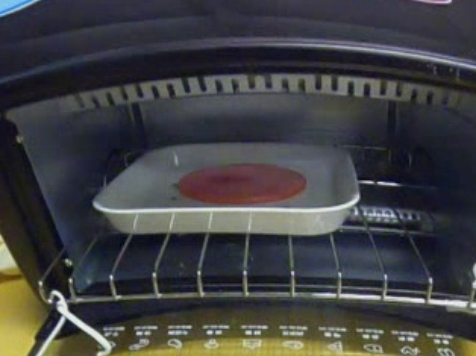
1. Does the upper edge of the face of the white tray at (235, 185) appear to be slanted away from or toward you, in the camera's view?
Away from me
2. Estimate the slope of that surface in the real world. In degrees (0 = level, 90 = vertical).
3°
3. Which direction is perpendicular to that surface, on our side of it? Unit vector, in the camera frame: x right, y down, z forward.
x=-0.05, y=-0.92, z=-0.38
